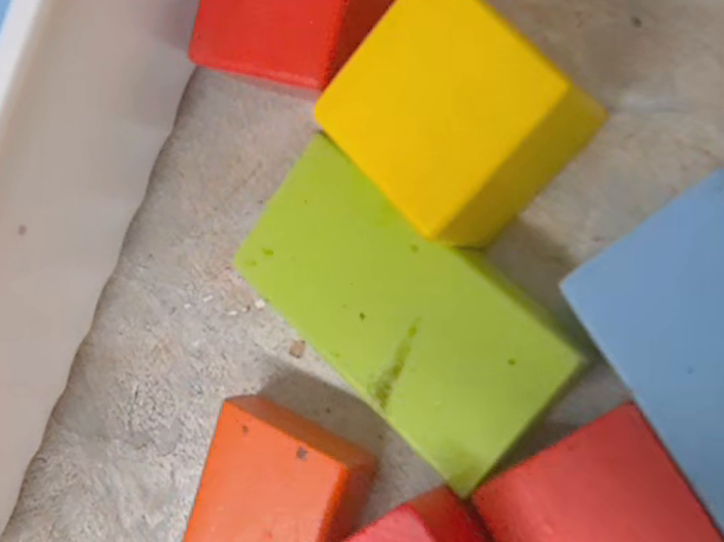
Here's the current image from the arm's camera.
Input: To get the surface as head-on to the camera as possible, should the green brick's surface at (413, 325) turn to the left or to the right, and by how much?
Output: Turn it 20° right
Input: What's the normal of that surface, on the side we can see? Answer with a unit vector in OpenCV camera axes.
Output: [-0.38, 0.00, -0.92]
